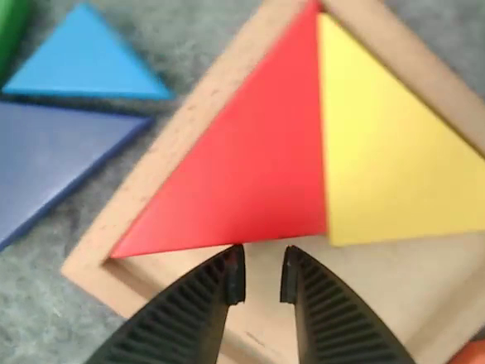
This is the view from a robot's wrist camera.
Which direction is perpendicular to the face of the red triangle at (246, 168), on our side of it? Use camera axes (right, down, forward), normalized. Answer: (-0.06, 0.17, -0.98)
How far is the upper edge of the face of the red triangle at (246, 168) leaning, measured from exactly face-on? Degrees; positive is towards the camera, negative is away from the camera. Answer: 7
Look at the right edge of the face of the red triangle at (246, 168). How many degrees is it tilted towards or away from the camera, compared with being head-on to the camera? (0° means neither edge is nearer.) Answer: Towards by 3°
